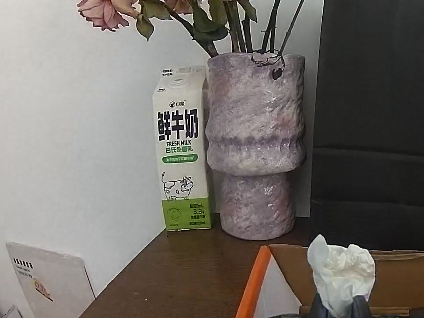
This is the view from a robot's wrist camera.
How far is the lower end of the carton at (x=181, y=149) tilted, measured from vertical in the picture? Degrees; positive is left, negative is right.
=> -3
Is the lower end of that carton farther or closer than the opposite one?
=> Farther
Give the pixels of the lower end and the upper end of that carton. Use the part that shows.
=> (x=189, y=230) and (x=180, y=67)
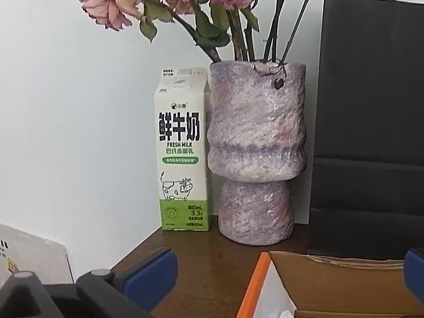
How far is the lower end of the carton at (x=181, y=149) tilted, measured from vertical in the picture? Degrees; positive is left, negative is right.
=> -3
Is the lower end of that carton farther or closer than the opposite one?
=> Farther
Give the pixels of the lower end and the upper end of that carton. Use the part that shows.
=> (x=187, y=231) and (x=179, y=67)
